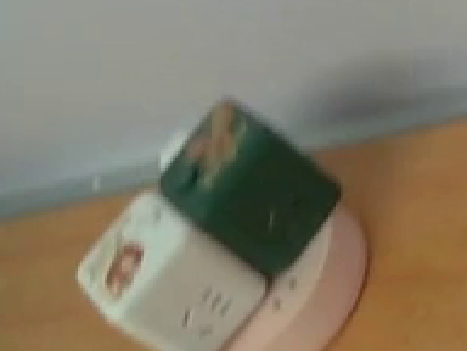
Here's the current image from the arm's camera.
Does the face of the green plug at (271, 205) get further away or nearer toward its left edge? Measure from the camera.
Nearer
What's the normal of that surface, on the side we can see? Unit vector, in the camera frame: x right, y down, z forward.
[0.34, 0.32, -0.89]
